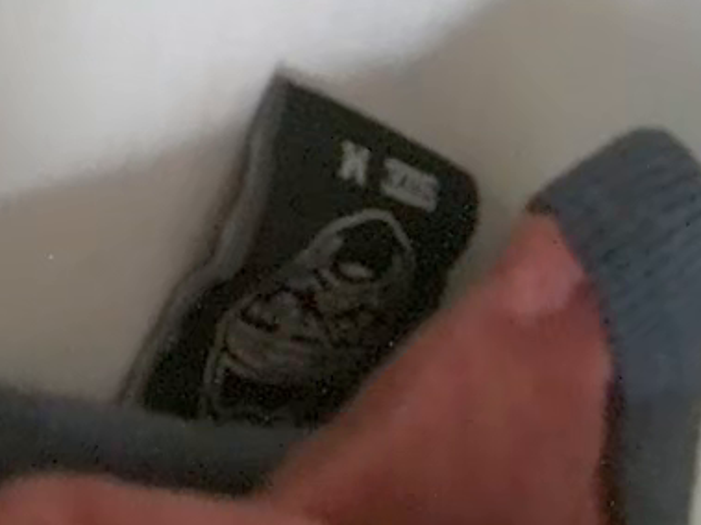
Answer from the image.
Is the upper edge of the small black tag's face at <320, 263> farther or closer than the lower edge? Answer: Closer
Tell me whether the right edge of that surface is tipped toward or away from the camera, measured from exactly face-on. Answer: Away from the camera
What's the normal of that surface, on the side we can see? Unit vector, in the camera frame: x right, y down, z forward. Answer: x=0.67, y=0.37, z=-0.65
